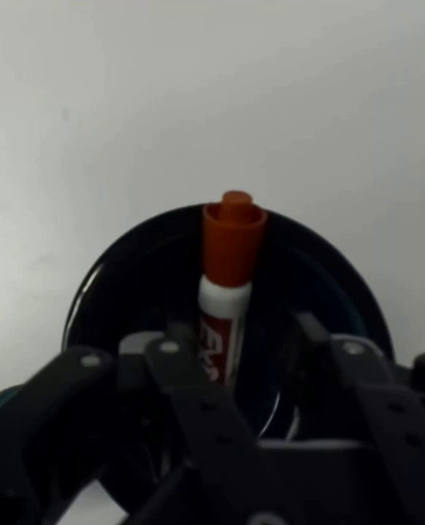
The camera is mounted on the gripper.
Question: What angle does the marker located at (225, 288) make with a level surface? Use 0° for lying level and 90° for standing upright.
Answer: 46°.

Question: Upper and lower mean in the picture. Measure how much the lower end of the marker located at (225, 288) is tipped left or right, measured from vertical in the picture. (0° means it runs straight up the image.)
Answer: 6° left.

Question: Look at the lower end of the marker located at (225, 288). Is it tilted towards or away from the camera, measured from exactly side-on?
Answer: Away from the camera.

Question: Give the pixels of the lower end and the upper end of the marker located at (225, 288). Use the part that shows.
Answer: (215, 385) and (235, 191)

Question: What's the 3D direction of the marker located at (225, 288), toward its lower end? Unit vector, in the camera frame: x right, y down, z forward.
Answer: (-0.07, 0.85, 0.52)

